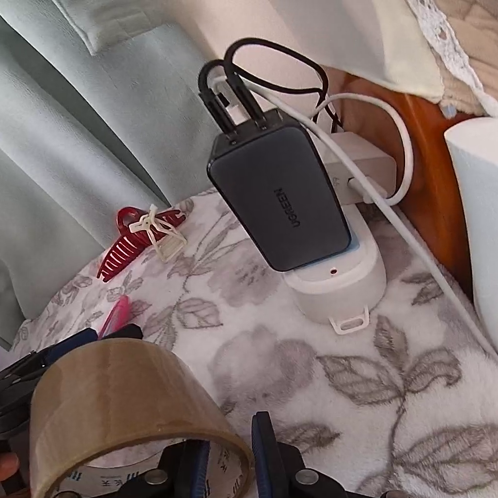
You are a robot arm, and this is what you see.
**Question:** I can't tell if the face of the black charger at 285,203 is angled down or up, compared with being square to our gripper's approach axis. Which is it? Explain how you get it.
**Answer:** Normal (right, down, forward): (0.02, 0.61, -0.79)
Fingers: (-0.08, 0.05, 1.00)
Result: Down.

